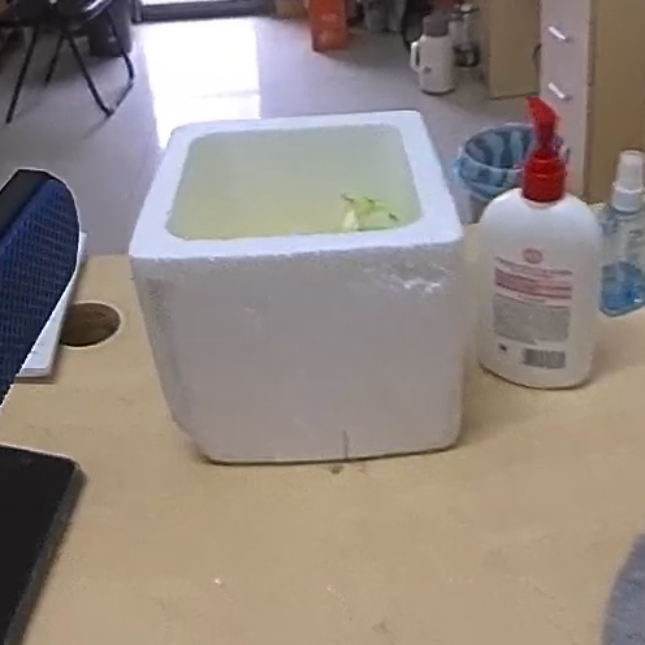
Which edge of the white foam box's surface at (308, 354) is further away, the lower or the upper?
The lower edge.
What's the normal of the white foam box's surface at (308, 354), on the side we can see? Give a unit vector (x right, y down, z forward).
x=0.04, y=0.61, z=-0.79
